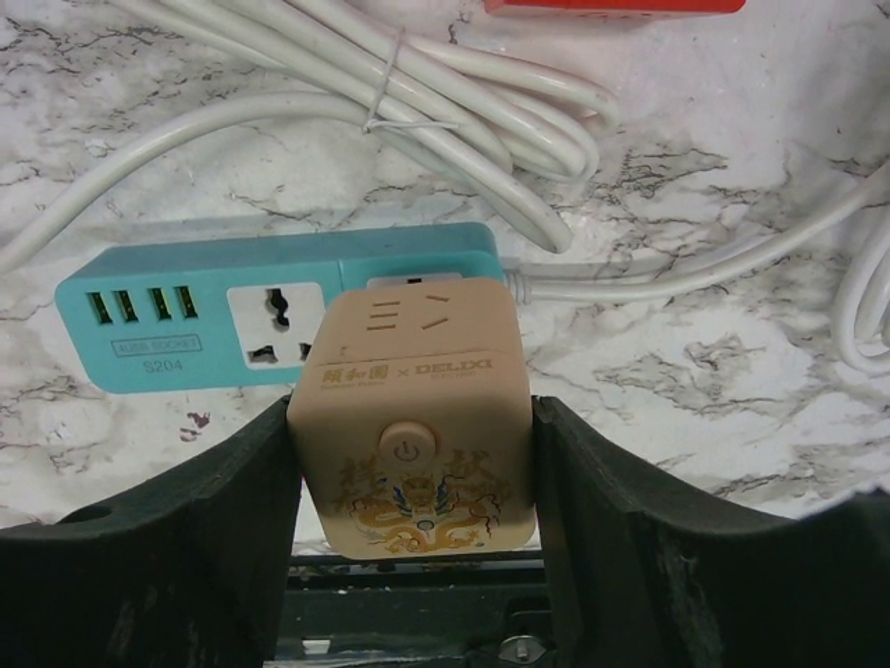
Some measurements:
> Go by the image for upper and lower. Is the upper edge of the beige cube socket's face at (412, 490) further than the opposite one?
no
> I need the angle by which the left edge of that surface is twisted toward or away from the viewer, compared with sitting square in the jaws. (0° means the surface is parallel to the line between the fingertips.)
0 degrees
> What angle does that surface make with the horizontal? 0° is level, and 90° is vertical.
2 degrees
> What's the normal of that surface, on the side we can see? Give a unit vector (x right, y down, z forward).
x=-0.01, y=0.45, z=-0.89
